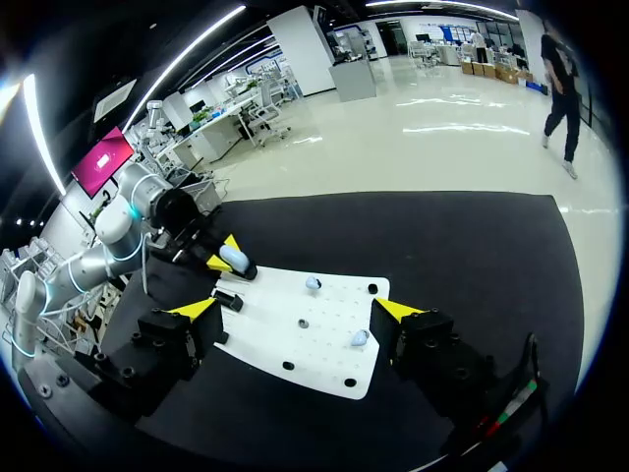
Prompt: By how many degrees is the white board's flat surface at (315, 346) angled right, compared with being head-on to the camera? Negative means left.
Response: -18

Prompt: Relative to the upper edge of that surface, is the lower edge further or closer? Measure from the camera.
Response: Closer.

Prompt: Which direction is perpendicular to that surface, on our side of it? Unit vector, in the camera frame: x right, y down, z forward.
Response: x=-0.32, y=-0.61, z=-0.72

